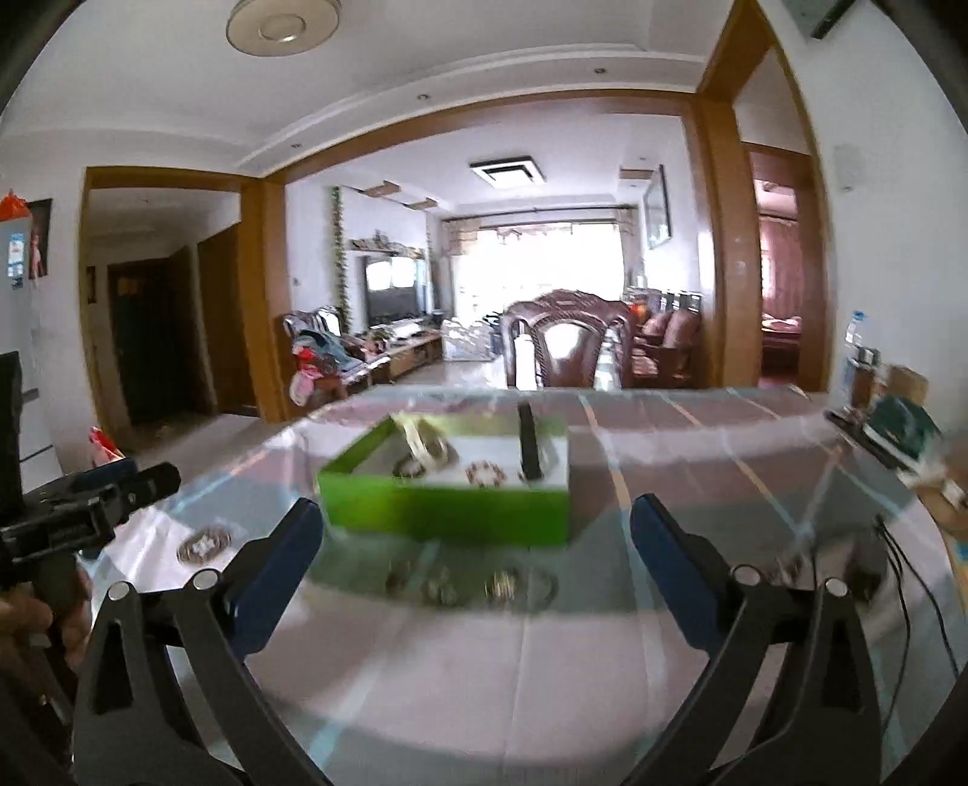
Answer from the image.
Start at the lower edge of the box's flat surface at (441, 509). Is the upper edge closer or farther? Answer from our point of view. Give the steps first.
Normal (right, down, forward): (-0.19, 0.30, -0.94)
Result: closer

